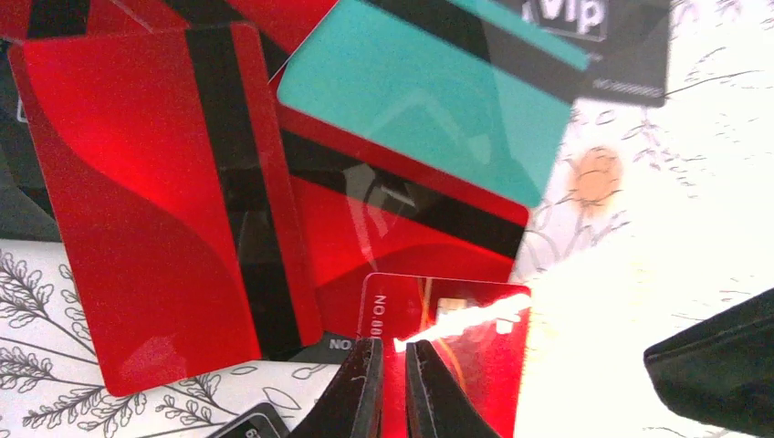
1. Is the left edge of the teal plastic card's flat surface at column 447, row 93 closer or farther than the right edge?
Closer
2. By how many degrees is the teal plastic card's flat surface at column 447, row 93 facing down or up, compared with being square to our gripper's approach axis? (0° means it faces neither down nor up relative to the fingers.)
23° up
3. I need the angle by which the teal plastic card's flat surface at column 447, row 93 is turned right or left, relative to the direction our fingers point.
17° right
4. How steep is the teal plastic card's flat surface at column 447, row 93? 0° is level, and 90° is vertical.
0°
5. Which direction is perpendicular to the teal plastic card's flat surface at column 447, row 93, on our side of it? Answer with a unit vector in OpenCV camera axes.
(0.25, 0.03, -0.97)
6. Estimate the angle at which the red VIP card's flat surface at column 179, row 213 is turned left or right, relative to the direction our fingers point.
17° right
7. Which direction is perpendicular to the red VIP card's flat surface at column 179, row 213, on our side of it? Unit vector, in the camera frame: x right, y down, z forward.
(0.24, 0.05, -0.97)
